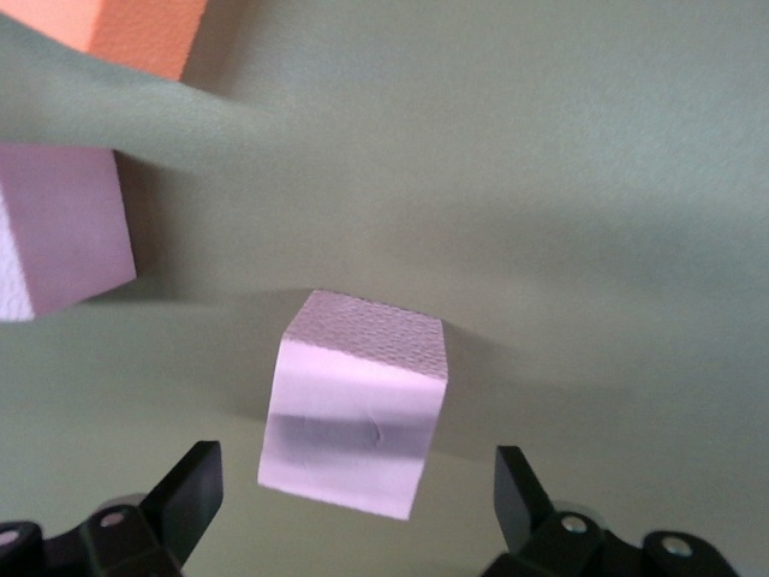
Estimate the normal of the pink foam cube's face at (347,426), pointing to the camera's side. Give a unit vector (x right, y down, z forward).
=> [-0.06, 0.26, -0.96]
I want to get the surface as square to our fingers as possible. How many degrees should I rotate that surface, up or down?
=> turn it up by 11 degrees
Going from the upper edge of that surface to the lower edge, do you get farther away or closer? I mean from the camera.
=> farther away
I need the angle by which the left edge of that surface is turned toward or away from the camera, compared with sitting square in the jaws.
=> away by 3 degrees
